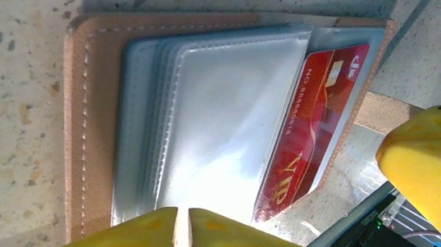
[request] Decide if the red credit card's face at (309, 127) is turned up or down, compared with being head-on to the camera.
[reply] Down
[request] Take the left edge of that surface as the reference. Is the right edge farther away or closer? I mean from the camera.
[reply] Farther away
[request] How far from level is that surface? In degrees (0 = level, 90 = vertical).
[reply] 2°
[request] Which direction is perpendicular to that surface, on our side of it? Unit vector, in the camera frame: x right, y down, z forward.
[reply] x=0.71, y=0.45, z=-0.55
